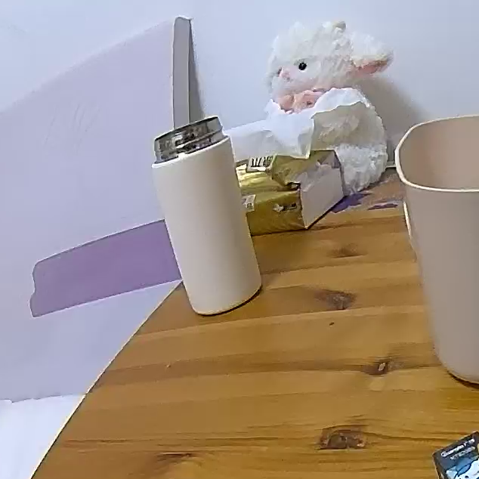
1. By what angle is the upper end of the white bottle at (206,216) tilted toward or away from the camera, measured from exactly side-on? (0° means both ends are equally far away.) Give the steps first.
Ends: upper (193,122); lower (226,310)
Axis, lower to upper (right, down, forward): x=-0.21, y=-0.93, z=-0.31
Result: 15° toward
